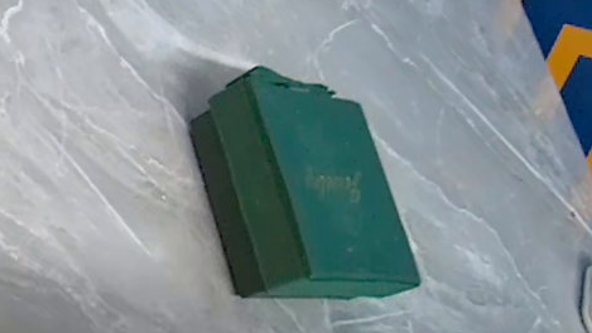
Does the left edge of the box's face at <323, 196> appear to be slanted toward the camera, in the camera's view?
yes
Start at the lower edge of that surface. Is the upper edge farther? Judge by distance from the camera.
yes
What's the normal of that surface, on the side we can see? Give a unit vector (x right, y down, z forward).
[0.80, -0.39, -0.46]
